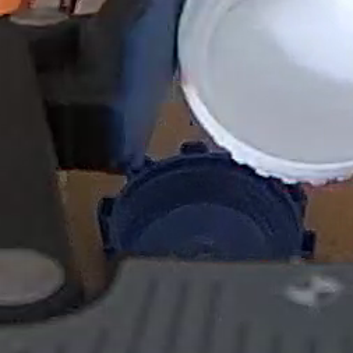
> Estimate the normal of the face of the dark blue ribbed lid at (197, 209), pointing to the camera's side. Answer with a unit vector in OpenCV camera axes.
(-0.05, -0.38, -0.92)
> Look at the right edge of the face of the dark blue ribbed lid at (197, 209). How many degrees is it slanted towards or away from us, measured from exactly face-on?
2° towards
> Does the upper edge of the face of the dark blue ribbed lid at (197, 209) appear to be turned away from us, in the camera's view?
Yes
